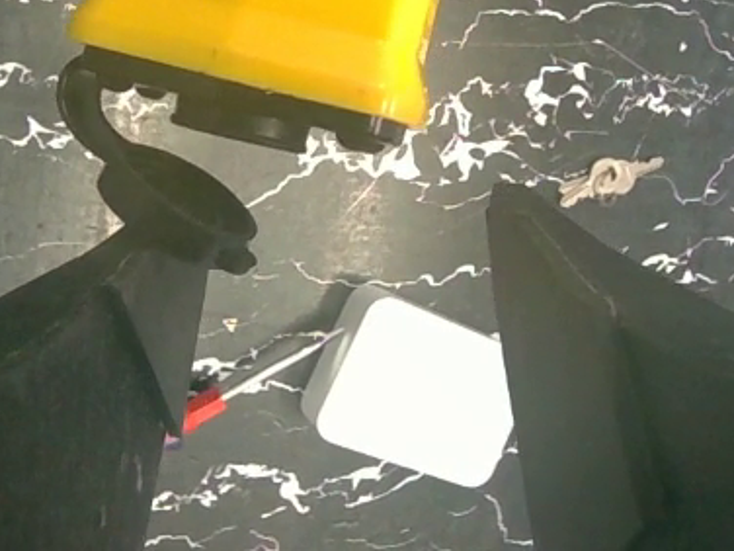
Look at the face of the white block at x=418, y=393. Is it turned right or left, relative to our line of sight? Right
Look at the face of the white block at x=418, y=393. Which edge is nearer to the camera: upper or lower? Upper
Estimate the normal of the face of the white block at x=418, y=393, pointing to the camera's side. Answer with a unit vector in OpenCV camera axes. [0.43, 0.25, -0.87]
